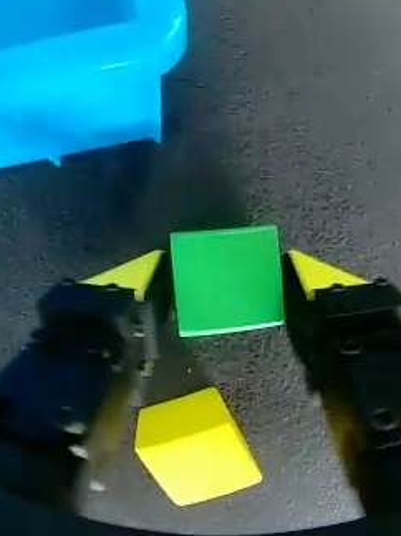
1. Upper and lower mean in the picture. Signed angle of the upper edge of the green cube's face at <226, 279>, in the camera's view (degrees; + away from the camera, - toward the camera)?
-7
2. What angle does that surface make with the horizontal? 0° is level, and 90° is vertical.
2 deg.
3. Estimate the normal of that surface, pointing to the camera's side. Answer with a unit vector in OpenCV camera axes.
[0.02, 0.09, -1.00]
